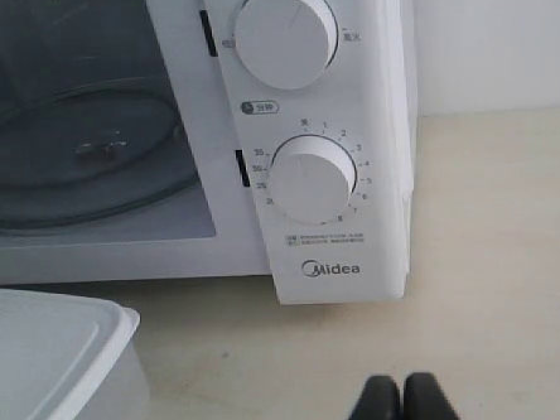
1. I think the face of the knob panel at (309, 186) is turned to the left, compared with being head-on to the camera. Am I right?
Yes.
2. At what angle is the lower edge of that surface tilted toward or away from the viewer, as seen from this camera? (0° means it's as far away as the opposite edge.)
31° away from the viewer.
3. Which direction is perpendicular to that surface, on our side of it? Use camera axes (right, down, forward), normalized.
x=-0.27, y=0.53, z=-0.81
